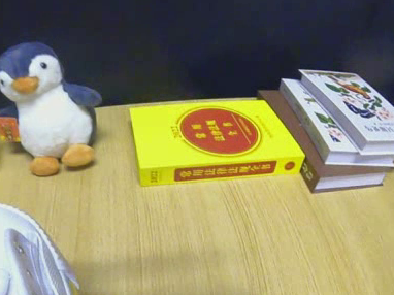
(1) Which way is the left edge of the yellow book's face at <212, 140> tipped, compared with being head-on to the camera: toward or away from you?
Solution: Toward me
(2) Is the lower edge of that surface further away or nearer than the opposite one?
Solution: Nearer
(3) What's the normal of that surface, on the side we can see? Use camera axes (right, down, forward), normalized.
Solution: (0.08, -0.77, -0.64)
